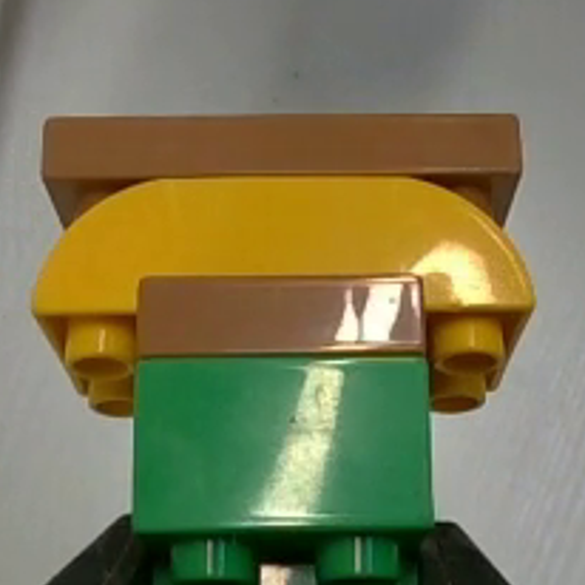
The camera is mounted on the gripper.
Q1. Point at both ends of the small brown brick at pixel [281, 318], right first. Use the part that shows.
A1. [424, 316] and [137, 320]

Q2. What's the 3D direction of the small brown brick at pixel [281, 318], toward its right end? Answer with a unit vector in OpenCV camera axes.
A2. [1.00, -0.02, -0.04]

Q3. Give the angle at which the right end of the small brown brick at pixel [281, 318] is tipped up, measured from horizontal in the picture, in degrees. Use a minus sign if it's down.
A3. 1

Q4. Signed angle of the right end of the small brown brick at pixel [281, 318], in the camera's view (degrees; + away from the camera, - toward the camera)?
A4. -3

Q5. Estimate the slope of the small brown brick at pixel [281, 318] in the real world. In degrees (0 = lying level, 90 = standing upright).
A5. 1°

